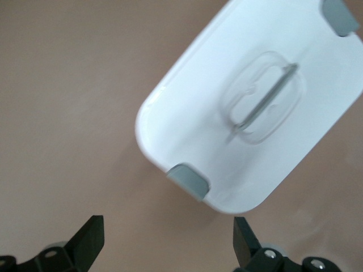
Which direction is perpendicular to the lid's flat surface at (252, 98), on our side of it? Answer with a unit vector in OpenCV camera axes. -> (0.22, 0.20, -0.96)
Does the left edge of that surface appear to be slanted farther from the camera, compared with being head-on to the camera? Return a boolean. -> false
